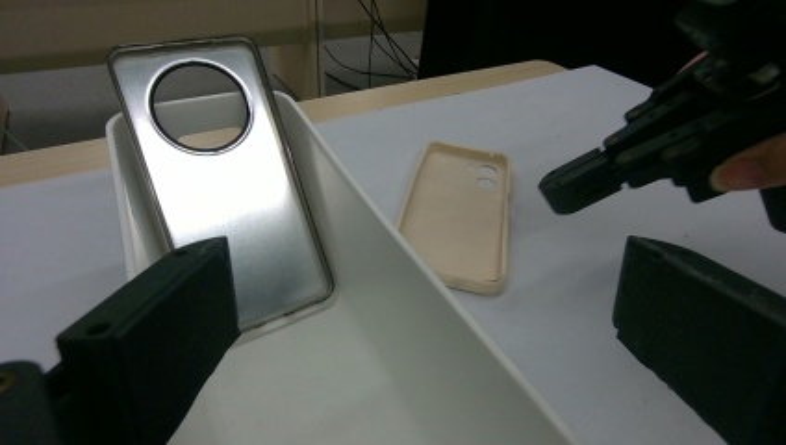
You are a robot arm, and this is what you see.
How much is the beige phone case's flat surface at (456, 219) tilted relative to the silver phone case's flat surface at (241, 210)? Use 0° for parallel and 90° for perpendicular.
43 degrees
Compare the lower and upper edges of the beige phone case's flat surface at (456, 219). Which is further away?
upper
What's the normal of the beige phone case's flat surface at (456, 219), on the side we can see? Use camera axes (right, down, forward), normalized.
[0.09, -0.75, -0.65]
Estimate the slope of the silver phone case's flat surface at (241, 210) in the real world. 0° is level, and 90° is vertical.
43 degrees
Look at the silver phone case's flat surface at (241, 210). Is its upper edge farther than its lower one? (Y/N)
Y
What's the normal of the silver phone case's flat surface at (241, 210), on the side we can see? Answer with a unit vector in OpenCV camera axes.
[0.40, -0.14, -0.91]
